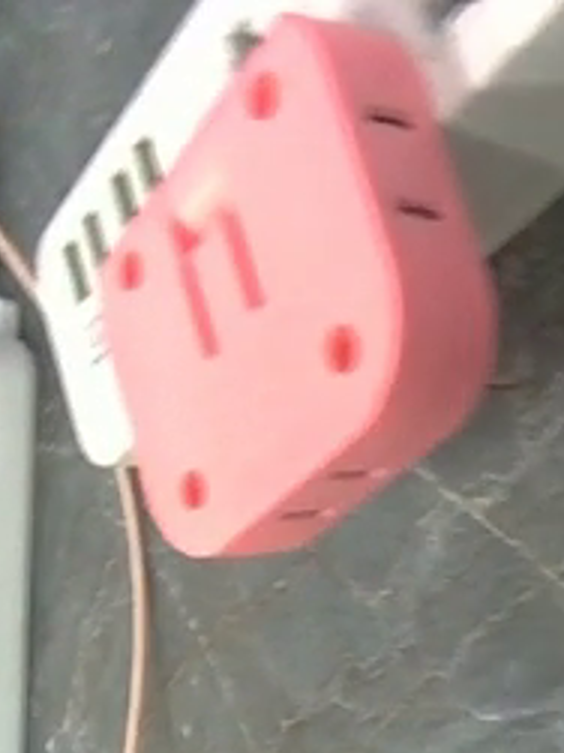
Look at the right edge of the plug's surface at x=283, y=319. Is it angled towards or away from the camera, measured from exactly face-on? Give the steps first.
Normal (right, down, forward): x=-0.81, y=-0.02, z=-0.58
Result: towards
